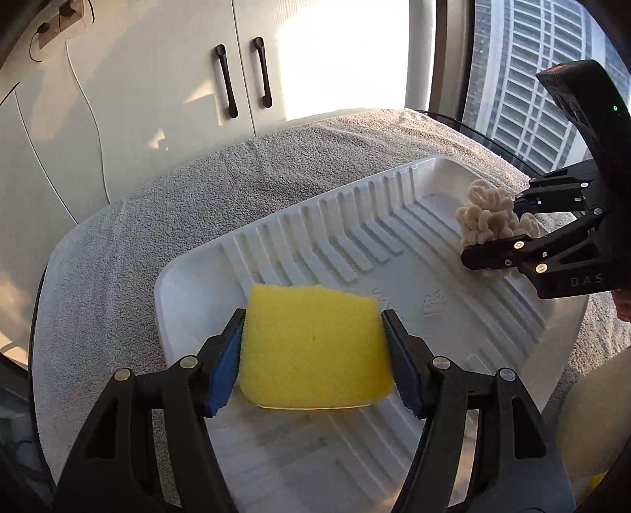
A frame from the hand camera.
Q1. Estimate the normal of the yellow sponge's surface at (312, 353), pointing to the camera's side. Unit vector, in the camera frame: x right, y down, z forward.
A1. x=0.01, y=-0.63, z=-0.78

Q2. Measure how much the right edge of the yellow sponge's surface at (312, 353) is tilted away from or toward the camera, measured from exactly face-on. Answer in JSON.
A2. {"direction": "none", "degrees": 0}

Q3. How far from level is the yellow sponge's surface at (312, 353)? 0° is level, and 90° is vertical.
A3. 4 degrees.

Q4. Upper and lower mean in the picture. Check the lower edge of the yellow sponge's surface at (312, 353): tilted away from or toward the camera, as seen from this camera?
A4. Toward.

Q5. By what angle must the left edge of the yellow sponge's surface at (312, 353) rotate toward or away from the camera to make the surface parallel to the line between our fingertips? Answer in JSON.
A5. {"turn": "toward", "degrees": 1}

